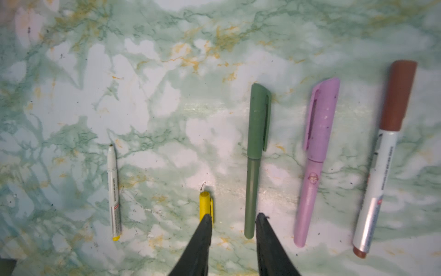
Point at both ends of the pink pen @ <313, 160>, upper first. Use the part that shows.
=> <328, 77> and <299, 247>
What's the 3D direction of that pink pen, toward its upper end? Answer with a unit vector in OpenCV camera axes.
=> x=0.03, y=-0.97, z=-0.25
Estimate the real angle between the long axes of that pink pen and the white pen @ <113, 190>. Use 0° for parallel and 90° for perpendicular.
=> 4°
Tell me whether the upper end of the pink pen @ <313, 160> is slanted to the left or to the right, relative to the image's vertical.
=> Right
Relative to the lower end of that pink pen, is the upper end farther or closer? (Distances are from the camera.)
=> Closer
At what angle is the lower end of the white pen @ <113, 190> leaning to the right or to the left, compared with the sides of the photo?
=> 3° right
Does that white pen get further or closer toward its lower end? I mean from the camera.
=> Further
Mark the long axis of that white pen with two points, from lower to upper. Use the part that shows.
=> <116, 240> and <110, 144>
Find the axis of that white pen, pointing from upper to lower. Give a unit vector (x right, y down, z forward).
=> x=-0.10, y=0.96, z=0.25
